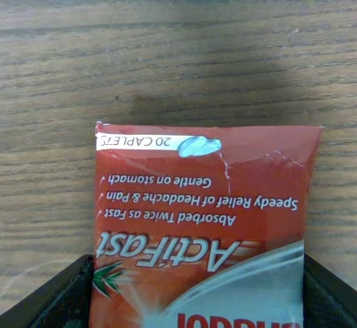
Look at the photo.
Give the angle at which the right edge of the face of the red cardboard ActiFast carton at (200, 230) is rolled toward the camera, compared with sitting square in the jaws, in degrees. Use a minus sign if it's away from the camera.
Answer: 5
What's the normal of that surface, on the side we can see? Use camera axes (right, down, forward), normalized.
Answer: x=-0.11, y=-0.10, z=-0.99
